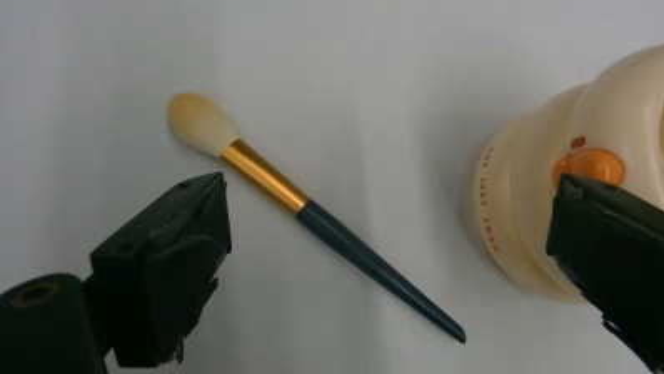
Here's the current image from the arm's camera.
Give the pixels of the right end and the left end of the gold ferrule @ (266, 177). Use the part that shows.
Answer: (301, 207) and (229, 145)
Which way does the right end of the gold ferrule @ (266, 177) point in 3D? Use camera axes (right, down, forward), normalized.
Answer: (0.76, 0.65, 0.01)
